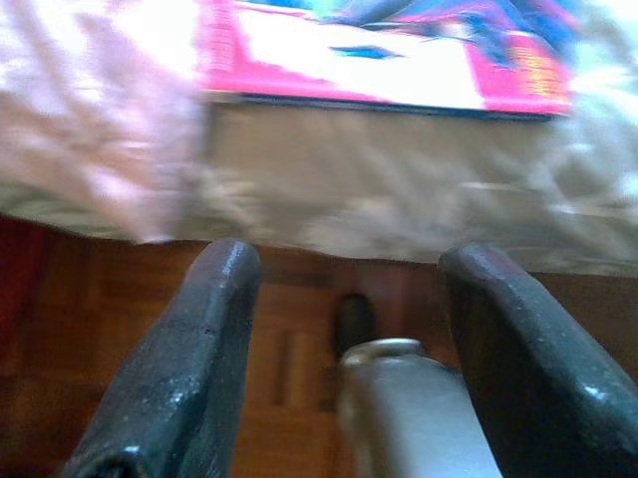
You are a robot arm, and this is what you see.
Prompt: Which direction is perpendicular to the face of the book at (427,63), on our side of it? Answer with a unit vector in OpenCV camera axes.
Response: (0.03, 0.04, -1.00)

